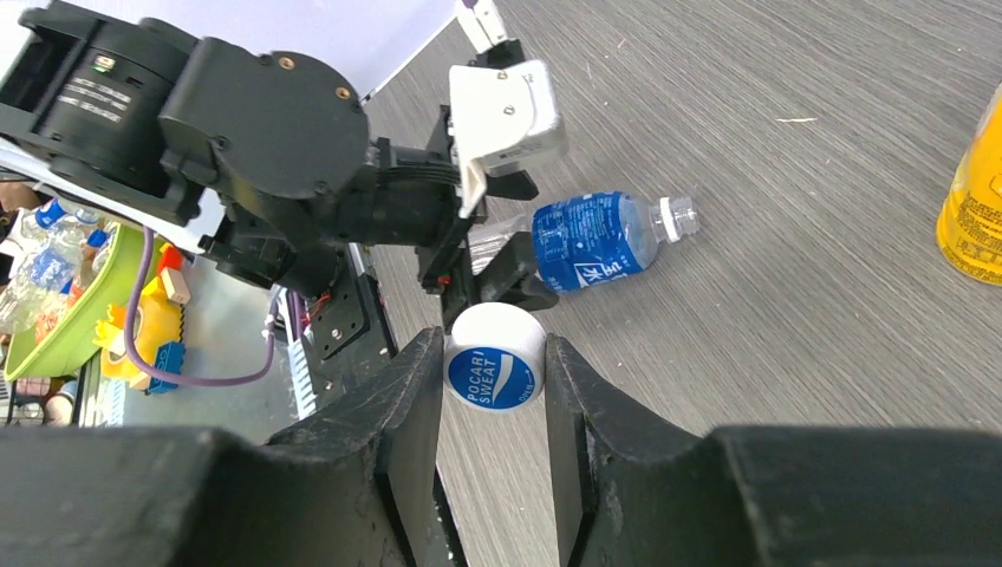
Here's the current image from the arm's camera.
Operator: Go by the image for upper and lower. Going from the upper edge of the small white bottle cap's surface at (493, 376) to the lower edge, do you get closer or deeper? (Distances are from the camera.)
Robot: Deeper.
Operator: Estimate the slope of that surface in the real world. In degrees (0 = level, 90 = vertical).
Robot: 49 degrees.
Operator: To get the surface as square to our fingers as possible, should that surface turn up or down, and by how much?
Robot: Turn it down by 29 degrees.
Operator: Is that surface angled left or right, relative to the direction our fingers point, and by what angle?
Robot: Left by 8 degrees.
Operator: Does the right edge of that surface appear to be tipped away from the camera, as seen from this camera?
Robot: No.
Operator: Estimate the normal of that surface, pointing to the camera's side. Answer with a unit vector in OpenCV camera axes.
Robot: (-0.13, 0.36, -0.92)
